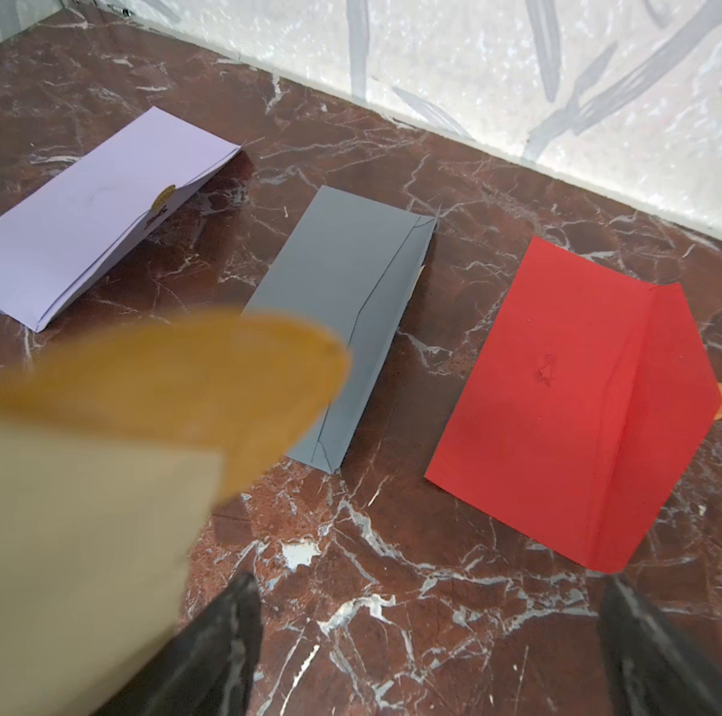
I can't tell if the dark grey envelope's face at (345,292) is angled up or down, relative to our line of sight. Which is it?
up
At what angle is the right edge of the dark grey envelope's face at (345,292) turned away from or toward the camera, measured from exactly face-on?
8° toward the camera
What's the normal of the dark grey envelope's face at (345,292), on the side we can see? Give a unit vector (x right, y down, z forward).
(-0.09, -0.48, -0.87)
